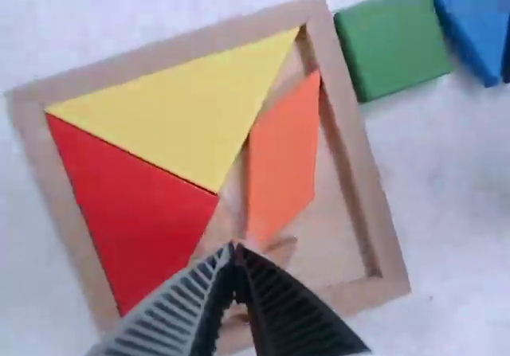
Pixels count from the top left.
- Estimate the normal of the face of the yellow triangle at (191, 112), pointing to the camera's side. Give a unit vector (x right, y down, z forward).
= x=0.09, y=0.11, z=-0.99
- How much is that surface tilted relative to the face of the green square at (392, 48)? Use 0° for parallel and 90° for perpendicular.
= 2°
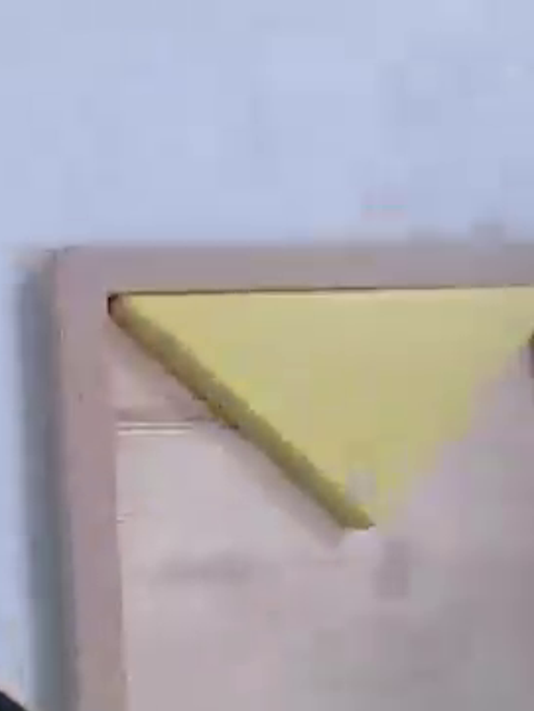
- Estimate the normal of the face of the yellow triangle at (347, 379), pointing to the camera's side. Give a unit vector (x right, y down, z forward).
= x=0.48, y=-0.18, z=-0.86
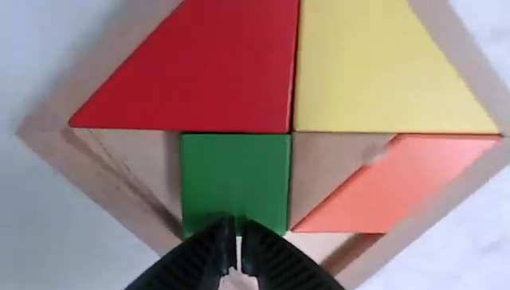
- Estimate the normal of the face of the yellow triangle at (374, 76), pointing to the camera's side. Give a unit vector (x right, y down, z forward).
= x=0.04, y=0.13, z=-0.99
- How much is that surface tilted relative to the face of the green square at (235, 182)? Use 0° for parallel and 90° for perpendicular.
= 2°
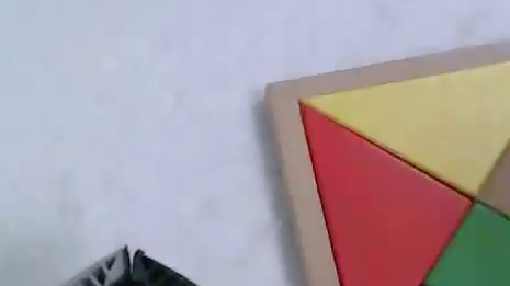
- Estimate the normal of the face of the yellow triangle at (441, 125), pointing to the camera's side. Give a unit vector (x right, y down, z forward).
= x=0.13, y=-0.33, z=-0.93
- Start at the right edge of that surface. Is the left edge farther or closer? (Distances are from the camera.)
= closer
